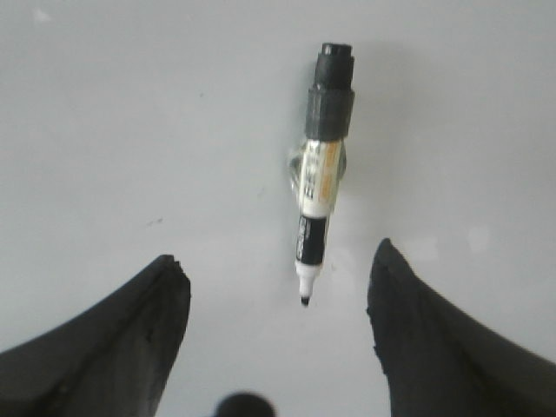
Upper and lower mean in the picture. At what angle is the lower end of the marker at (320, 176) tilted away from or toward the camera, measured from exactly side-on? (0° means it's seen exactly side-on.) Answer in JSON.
{"direction": "away", "degrees": 23}
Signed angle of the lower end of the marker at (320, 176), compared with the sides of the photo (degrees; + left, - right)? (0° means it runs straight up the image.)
7
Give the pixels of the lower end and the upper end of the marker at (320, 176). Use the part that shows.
(303, 305) and (337, 44)
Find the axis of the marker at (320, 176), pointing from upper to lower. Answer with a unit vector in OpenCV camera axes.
x=-0.08, y=0.90, z=0.43
